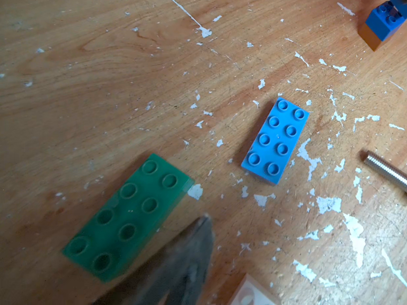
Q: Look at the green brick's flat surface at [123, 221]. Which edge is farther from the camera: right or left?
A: The left edge
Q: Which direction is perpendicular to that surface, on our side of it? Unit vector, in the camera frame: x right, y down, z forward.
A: [-0.16, -0.24, -0.96]
